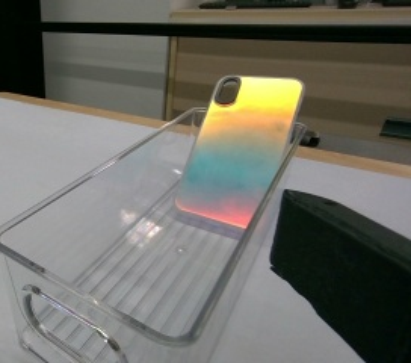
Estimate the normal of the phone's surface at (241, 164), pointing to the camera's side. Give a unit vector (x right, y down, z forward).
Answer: (-0.09, -0.37, -0.93)
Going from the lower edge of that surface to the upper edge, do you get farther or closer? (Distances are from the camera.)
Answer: farther
